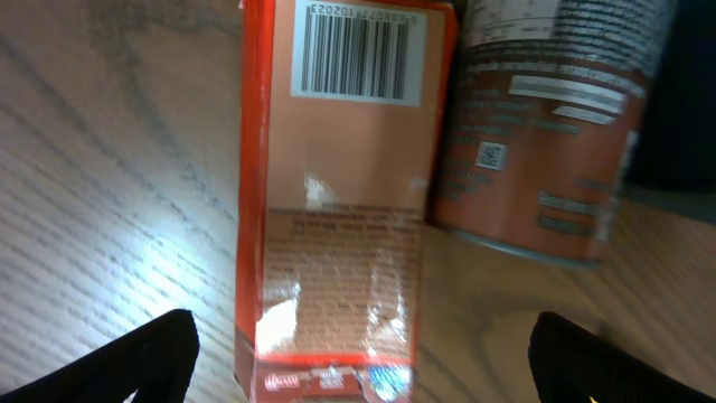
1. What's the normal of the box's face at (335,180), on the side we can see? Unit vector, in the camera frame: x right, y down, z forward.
x=0.11, y=0.17, z=-0.98
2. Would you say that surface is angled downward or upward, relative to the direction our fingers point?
Up.
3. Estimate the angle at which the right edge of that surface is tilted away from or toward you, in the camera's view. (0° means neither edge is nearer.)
Away by 3 deg.
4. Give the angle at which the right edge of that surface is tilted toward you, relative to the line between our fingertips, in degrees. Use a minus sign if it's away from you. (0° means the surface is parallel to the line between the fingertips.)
-7
